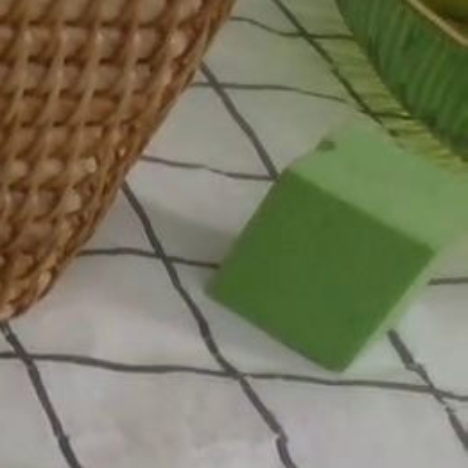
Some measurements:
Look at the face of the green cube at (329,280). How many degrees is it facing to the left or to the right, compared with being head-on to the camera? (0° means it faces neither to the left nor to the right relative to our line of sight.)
To the left by 16 degrees

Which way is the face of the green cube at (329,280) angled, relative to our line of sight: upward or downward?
Downward

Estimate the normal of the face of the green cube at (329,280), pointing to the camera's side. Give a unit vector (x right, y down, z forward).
x=-0.30, y=0.29, z=-0.91

